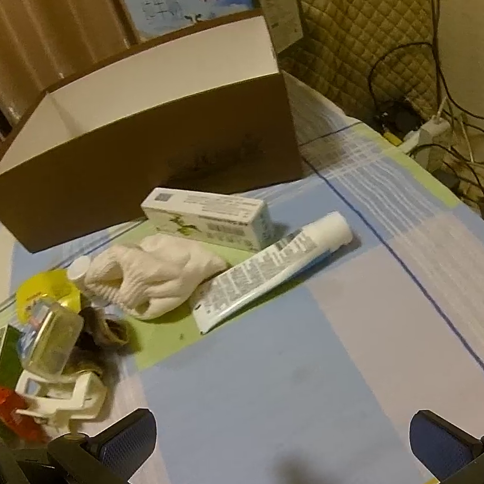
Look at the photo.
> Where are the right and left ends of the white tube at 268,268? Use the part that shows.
347,222 and 190,316
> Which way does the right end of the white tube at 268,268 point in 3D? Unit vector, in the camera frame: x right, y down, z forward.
(0.85, -0.52, -0.11)
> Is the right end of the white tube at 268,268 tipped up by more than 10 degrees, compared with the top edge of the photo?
yes
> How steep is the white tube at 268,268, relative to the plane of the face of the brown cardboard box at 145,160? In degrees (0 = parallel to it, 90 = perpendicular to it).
16 degrees
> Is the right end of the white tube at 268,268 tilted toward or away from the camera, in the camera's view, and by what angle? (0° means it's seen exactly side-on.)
toward by 6 degrees
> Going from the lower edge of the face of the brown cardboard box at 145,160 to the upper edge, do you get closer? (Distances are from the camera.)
yes
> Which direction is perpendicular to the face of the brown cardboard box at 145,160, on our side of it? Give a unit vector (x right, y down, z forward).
(0.04, 0.75, -0.66)
